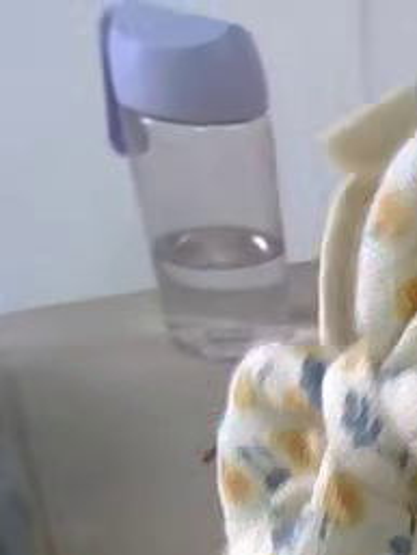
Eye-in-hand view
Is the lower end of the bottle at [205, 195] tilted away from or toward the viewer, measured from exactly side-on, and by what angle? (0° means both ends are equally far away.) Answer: 28 deg away
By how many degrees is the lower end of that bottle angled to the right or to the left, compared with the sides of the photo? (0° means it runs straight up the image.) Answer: 12 deg right
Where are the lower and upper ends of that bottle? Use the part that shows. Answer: [240, 358] and [164, 5]
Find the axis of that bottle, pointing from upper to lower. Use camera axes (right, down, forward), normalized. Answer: x=0.13, y=0.84, z=0.53
